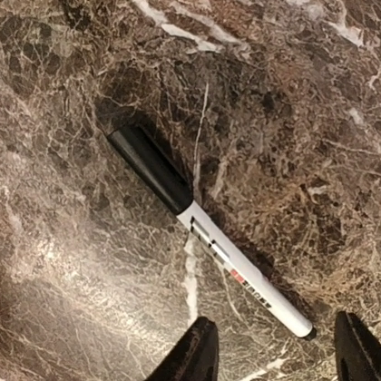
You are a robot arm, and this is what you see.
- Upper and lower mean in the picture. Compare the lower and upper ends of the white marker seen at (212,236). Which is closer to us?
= The upper end
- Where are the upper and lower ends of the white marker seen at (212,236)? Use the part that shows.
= (121,125) and (312,338)
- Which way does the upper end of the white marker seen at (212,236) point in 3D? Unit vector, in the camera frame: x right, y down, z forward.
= x=-0.63, y=-0.75, z=-0.19
